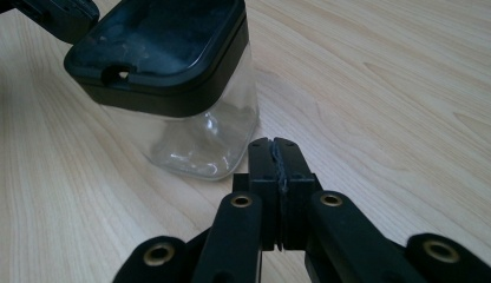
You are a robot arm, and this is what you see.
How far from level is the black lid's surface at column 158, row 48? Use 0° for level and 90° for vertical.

2 degrees

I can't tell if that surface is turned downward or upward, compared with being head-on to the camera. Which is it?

Upward

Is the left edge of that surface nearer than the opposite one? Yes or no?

No

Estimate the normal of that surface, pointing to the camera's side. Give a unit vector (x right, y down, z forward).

[-0.11, -0.55, -0.83]

